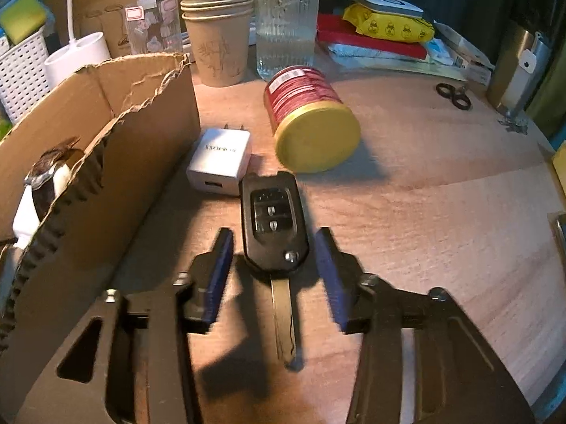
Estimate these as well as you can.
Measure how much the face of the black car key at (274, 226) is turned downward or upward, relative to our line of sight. 26 deg up.
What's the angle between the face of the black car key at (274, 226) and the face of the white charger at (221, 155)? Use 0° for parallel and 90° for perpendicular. 3 deg.
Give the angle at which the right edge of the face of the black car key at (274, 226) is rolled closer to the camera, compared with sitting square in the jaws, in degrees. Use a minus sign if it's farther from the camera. 1
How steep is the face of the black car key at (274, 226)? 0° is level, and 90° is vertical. 2 deg.
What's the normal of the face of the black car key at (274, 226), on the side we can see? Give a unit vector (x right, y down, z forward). x=0.01, y=-0.49, z=-0.87
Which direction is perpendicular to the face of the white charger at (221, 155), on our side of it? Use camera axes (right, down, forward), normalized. x=0.06, y=-0.49, z=-0.87
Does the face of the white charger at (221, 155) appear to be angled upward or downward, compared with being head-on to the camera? Up.
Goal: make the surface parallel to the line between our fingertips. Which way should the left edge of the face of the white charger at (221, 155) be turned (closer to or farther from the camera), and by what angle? Turn it 1 deg farther from the camera.
